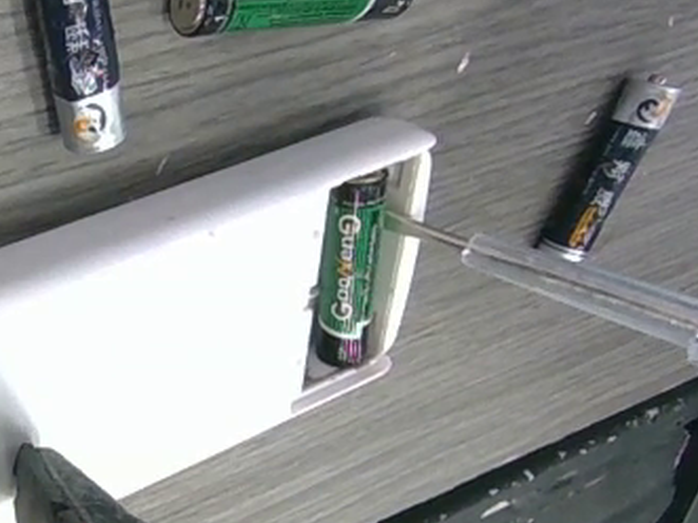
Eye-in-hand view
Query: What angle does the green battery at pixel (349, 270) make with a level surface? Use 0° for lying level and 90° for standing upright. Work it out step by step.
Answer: Ends: upper (360, 171); lower (338, 366)
Axis, lower to upper (right, down, forward): x=0.07, y=-0.84, z=-0.54
Up: x=0.71, y=0.42, z=-0.57
Result: 0°
